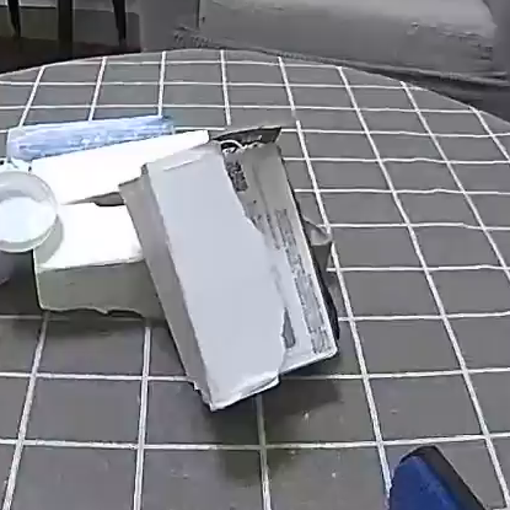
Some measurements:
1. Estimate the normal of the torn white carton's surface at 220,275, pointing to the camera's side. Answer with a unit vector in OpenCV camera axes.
(0.35, -0.08, -0.94)
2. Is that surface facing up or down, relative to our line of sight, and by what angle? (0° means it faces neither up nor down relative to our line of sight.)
3 degrees up
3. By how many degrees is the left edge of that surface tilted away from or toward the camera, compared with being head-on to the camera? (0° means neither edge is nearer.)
18 degrees toward
